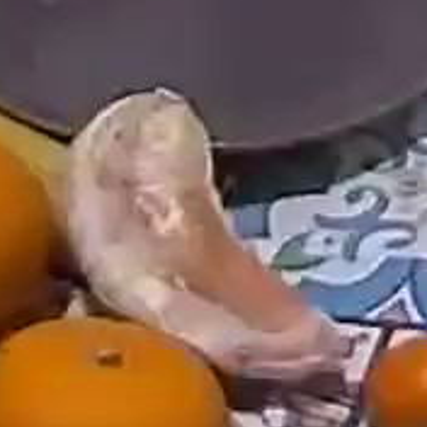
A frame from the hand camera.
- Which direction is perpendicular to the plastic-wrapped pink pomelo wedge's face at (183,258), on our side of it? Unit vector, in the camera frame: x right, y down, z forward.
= [0.04, -0.46, -0.89]
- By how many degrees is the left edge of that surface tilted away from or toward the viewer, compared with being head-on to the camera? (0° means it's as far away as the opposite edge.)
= toward the viewer by 2°
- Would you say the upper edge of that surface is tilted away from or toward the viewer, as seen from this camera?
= away from the viewer
